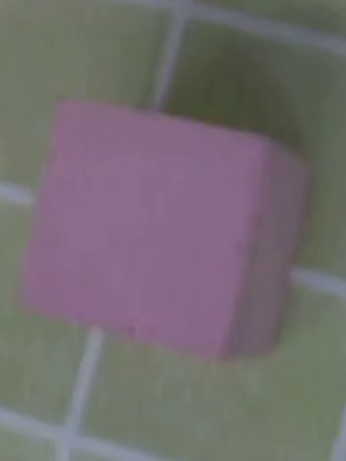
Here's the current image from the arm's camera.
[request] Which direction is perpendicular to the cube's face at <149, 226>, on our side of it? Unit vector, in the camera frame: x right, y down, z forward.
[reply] x=-0.21, y=-0.05, z=-0.98
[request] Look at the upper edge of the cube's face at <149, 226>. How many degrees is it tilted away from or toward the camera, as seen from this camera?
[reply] Away by 3 deg.
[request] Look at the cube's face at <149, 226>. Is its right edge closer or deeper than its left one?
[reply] Closer.
